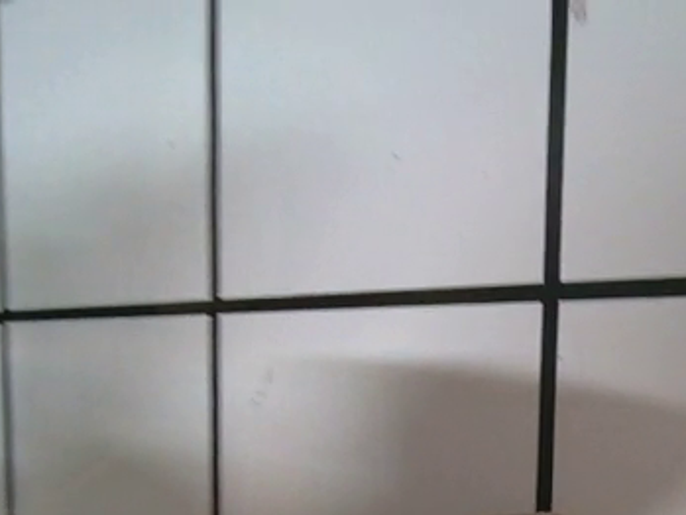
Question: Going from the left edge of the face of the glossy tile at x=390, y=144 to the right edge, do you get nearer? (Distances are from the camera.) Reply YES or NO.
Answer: YES

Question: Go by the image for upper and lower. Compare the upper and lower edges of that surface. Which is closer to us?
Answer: The lower edge

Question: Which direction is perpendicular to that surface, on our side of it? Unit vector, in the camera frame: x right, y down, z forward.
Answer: (-0.64, -0.15, -0.75)

